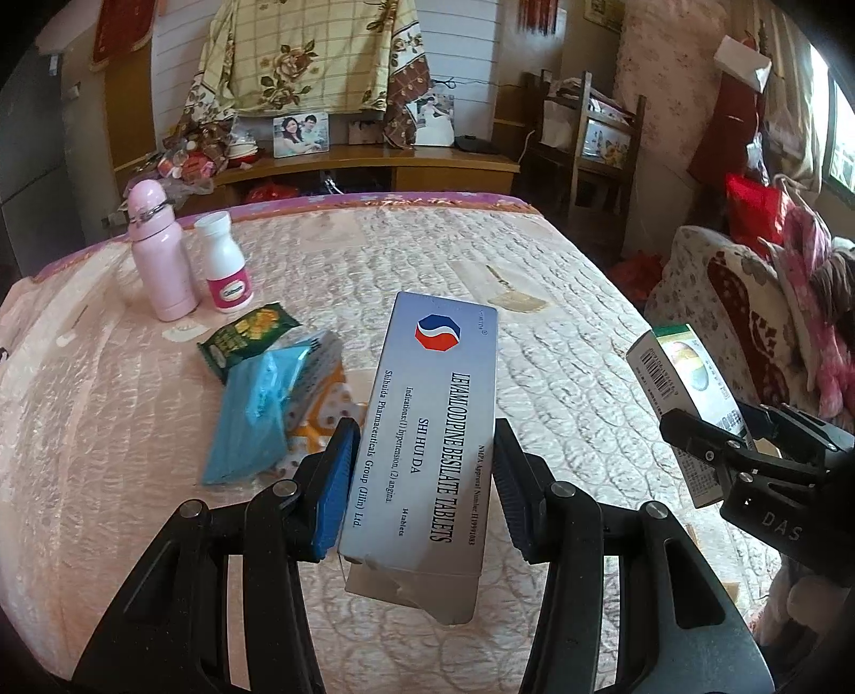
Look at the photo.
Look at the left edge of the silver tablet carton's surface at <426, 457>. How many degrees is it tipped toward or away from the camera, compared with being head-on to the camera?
6 degrees toward.

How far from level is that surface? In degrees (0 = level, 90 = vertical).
13 degrees.

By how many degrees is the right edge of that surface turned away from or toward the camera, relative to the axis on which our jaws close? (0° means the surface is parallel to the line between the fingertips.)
4 degrees away.

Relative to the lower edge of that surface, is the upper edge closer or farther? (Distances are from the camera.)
Farther.

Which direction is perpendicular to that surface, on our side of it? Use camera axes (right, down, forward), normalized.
(0.10, -0.56, -0.83)

